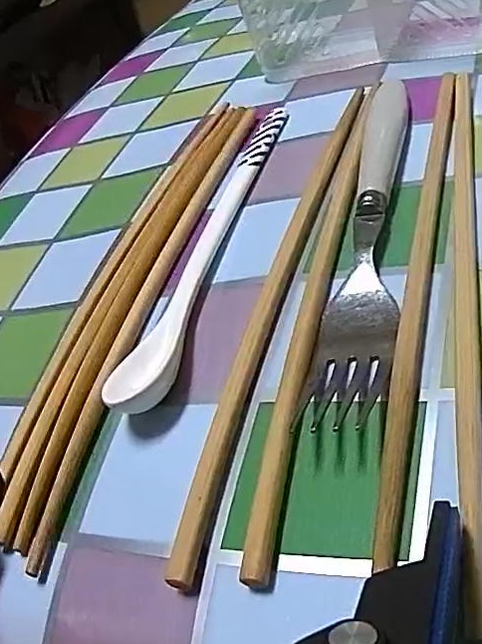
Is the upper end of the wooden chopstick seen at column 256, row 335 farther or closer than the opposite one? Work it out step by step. Ends: upper column 362, row 90; lower column 179, row 589
Axis, lower to upper (right, down, forward): x=0.30, y=-0.73, z=0.61
Result: Farther
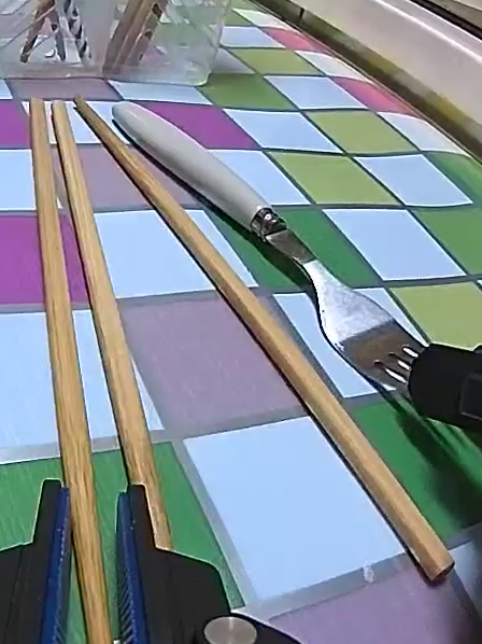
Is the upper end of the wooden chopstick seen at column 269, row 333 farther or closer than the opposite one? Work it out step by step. Ends: upper column 77, row 101; lower column 444, row 576
Axis, lower to upper (right, down, forward): x=-0.50, y=-0.65, z=0.58
Result: Farther
